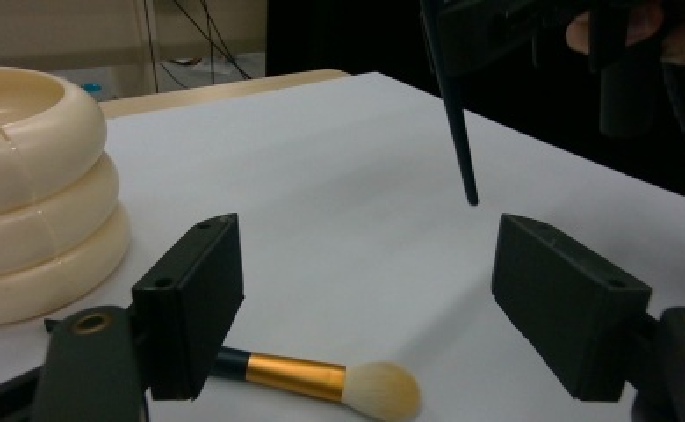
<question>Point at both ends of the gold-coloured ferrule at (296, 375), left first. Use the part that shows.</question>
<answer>(247, 366) and (344, 385)</answer>
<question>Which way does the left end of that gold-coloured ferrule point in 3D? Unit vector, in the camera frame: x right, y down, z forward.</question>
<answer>x=-0.98, y=-0.18, z=0.02</answer>
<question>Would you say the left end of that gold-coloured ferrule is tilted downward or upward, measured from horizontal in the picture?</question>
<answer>up</answer>
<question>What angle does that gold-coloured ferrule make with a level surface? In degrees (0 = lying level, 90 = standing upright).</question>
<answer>0 degrees</answer>
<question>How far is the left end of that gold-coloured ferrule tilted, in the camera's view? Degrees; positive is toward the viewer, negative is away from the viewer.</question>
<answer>-3</answer>
